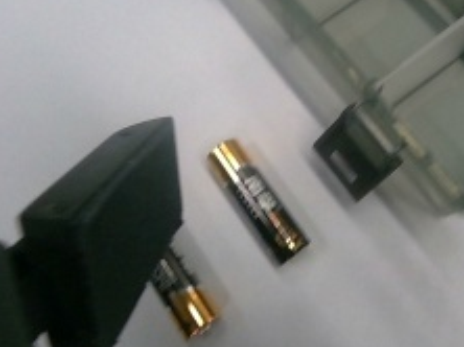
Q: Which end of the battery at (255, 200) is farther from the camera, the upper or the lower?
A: The upper end.
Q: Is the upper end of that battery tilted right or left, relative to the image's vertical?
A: Left.
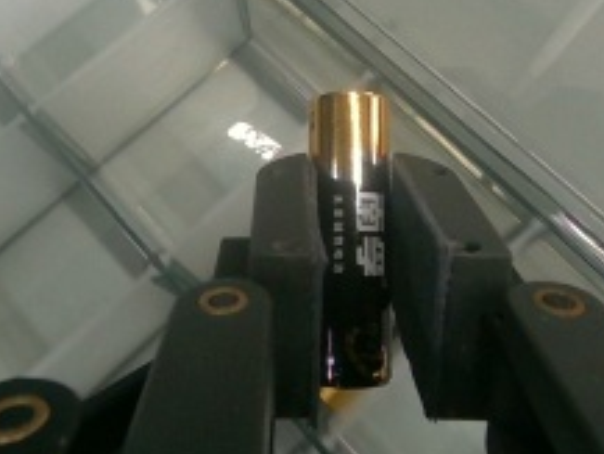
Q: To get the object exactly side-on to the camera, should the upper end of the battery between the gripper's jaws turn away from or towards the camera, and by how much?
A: Turn it towards the camera by 9°.
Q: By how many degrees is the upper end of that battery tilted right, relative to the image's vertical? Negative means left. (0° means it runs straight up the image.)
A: -2
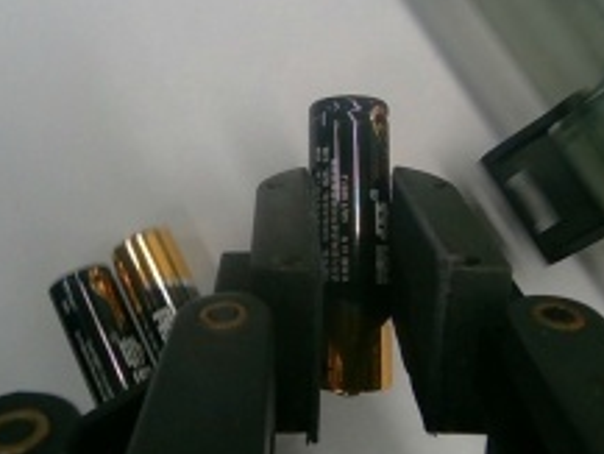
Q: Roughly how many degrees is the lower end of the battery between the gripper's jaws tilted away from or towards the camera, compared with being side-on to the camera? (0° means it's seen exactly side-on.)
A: 0°.
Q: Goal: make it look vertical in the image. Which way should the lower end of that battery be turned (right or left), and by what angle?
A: Turn it left by 1°.
